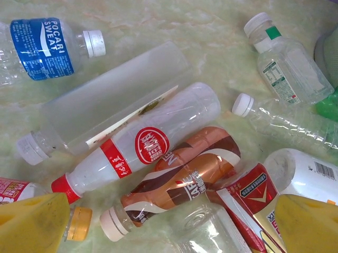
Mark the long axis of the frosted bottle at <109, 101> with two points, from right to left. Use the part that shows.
<185, 55> and <21, 155>

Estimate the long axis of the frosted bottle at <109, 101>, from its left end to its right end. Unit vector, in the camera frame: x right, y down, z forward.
(0.74, -0.56, 0.38)

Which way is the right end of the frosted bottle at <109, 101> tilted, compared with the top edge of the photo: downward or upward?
Upward

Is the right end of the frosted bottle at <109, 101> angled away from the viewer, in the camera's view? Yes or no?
Yes

